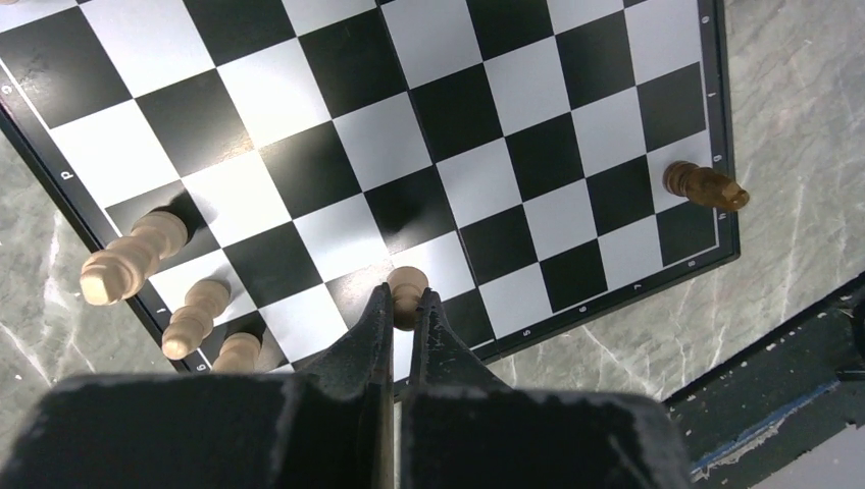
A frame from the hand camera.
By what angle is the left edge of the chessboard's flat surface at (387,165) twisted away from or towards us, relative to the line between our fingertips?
Towards by 11 degrees.

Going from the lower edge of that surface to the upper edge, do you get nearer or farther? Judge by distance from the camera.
Nearer.

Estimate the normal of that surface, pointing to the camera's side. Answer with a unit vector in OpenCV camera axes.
x=0.19, y=0.34, z=-0.92

